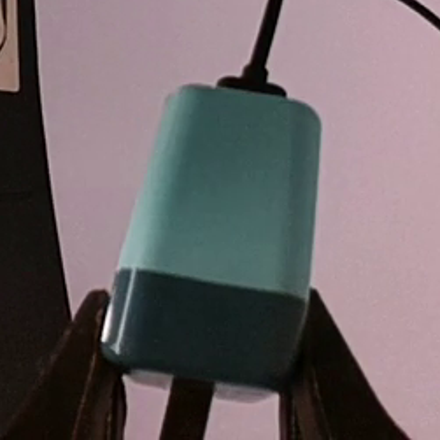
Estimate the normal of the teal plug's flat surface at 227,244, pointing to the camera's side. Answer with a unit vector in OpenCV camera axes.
x=0.06, y=-0.24, z=-0.97
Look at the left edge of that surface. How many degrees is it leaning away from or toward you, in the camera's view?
4 degrees toward
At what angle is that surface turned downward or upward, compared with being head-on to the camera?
12 degrees up
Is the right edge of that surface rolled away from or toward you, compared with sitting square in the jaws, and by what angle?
2 degrees away
